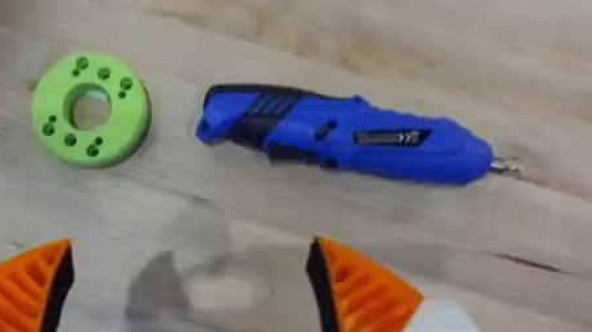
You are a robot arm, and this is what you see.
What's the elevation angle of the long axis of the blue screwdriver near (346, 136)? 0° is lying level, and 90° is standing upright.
1°

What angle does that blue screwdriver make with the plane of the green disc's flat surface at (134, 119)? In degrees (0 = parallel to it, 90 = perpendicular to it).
1°

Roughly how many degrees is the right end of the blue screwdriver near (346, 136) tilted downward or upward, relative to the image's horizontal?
Down by 12°

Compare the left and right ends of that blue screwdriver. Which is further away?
Right

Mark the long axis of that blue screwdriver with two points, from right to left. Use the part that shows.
(519, 171) and (201, 106)

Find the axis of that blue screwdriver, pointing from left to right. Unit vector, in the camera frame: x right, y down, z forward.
(0.97, 0.22, 0.13)

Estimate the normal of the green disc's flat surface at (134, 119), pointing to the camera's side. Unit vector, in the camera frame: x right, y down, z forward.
(0.17, -0.19, -0.97)

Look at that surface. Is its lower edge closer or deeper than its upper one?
Closer

